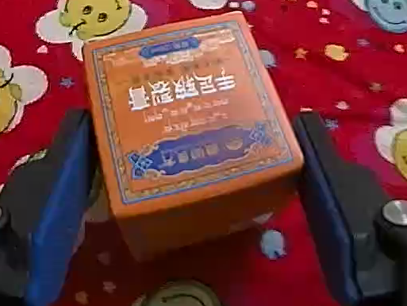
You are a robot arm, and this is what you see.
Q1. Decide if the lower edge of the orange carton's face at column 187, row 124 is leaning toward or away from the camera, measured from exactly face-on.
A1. toward

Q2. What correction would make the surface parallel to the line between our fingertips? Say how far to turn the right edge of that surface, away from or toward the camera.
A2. turn it 1° toward the camera

